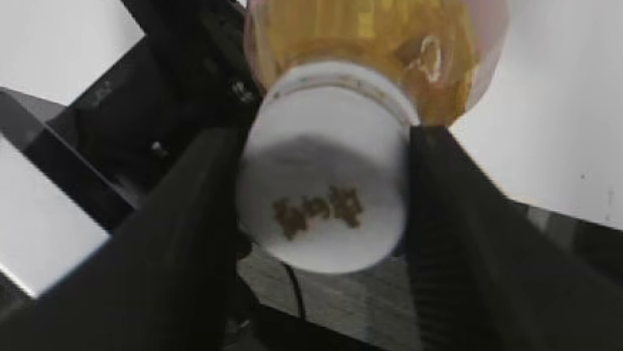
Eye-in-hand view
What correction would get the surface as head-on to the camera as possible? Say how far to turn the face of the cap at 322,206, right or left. turn it 6 degrees right
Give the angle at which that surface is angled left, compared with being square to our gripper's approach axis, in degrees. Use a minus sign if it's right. 7
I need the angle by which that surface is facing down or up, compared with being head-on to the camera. 23 degrees down
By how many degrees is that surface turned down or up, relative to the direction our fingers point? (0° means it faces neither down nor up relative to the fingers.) 15 degrees up
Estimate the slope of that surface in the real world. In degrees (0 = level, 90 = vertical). 33 degrees
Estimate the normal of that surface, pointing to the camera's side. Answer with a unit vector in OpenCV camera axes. [-0.11, 0.35, -0.93]
